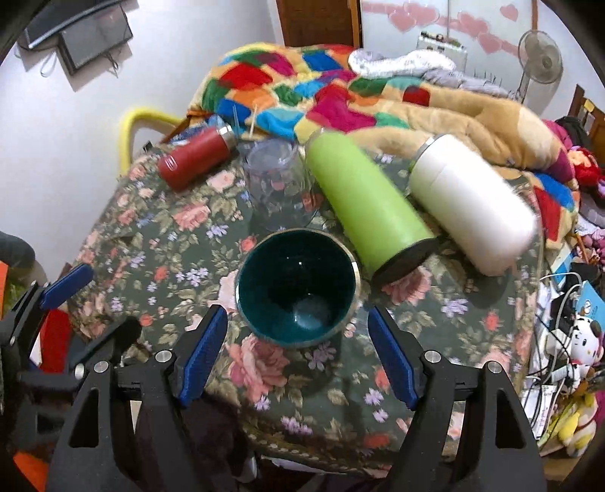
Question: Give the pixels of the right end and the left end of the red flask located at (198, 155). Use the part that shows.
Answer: (233, 131) and (164, 181)

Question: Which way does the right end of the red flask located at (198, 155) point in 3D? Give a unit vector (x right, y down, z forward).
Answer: x=0.77, y=-0.62, z=0.18

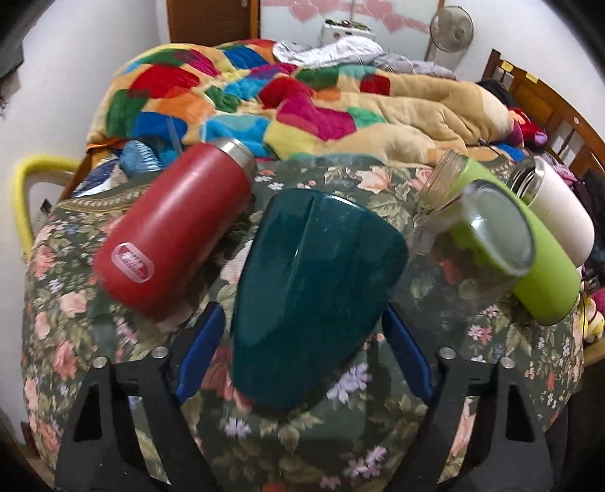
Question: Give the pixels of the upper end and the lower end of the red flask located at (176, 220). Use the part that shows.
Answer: (244, 145) and (121, 304)

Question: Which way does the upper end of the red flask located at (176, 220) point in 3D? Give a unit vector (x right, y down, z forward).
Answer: x=0.41, y=-0.78, z=0.46

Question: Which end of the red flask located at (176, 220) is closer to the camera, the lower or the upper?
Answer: The lower end.

